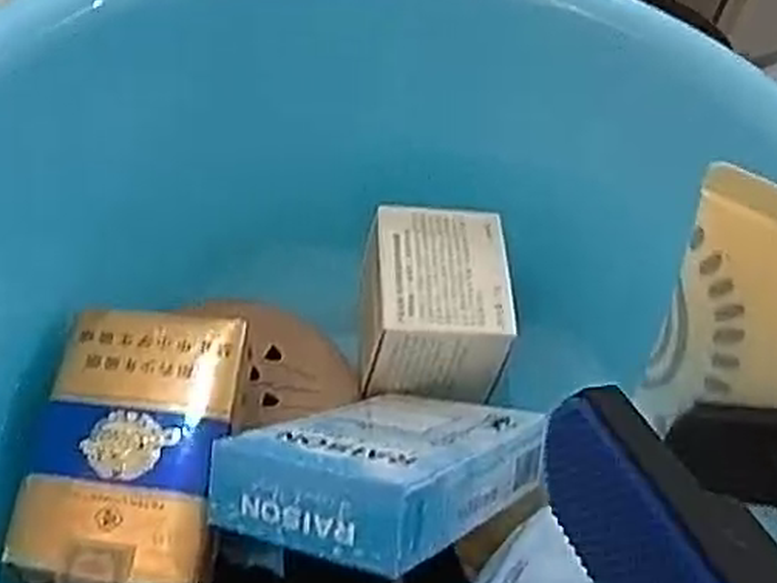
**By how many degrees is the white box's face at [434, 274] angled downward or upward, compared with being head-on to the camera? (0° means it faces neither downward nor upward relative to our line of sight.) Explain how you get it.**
Normal (right, down, forward): [0.17, -0.55, -0.82]
Result: up by 36 degrees

